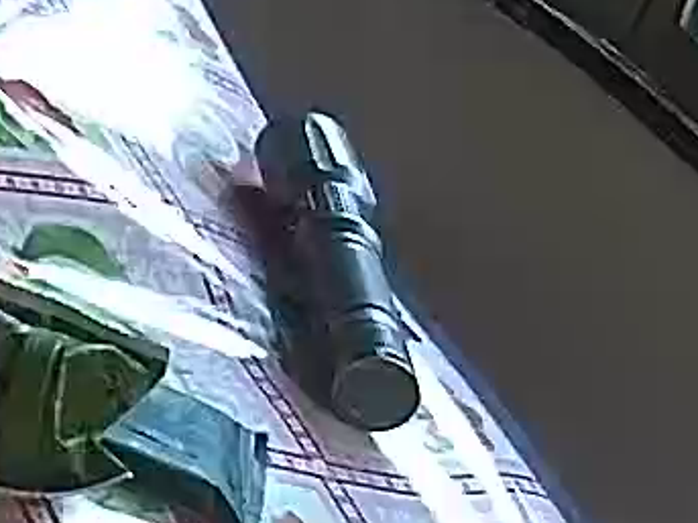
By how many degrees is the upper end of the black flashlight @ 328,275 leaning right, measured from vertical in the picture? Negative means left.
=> -14
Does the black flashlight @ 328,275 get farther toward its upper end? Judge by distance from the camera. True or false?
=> true
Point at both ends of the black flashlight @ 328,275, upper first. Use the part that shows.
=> 284,117 and 362,436
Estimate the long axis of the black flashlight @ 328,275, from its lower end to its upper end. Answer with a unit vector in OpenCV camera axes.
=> x=-0.14, y=-0.64, z=0.76
